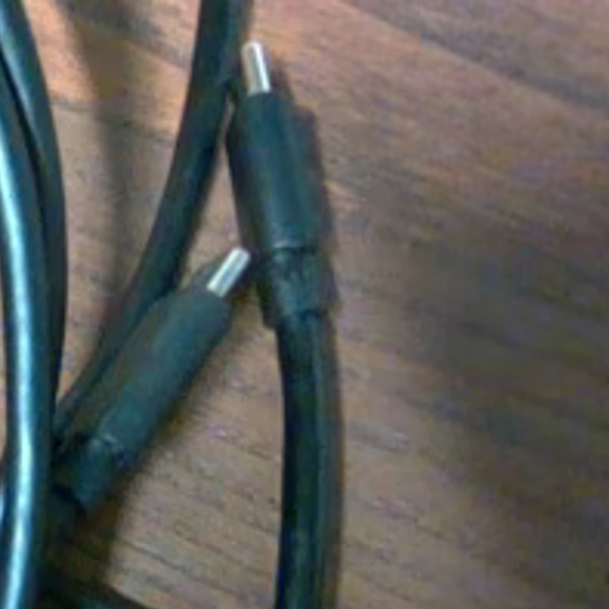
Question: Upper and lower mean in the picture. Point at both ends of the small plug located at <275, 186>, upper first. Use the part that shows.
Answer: <247, 45> and <301, 320>

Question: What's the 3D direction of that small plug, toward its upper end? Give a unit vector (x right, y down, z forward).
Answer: [-0.21, -0.92, 0.34]

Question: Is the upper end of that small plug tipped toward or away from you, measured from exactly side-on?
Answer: Away from me

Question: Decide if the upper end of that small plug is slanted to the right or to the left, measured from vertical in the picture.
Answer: To the left

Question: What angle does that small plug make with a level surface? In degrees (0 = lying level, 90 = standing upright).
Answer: 0 deg

